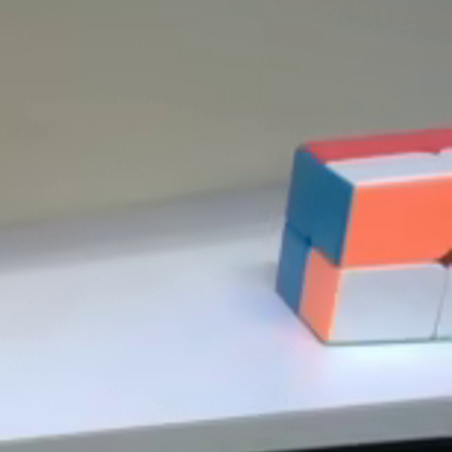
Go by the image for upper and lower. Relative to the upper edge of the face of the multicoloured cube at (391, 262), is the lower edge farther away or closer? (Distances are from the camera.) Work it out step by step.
Normal (right, down, forward): x=0.22, y=0.29, z=-0.93
Result: farther away
